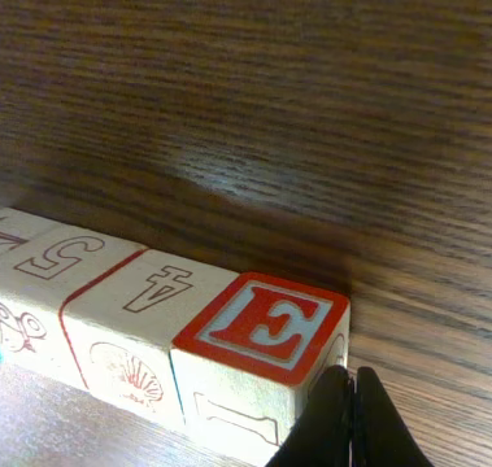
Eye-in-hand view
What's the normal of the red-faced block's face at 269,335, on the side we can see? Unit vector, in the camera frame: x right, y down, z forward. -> (-0.12, -0.83, -0.54)
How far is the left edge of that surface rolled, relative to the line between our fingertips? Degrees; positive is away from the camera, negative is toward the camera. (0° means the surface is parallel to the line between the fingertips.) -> -1
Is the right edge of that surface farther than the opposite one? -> No.
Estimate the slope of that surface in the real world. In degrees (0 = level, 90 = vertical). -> 85 degrees.
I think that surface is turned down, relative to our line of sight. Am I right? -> No.
